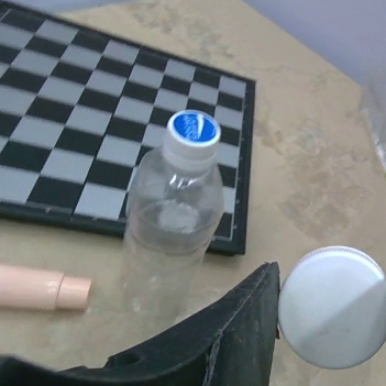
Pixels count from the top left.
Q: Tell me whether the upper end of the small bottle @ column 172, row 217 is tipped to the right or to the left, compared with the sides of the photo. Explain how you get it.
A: Ends: upper column 198, row 112; lower column 145, row 328
Result: right
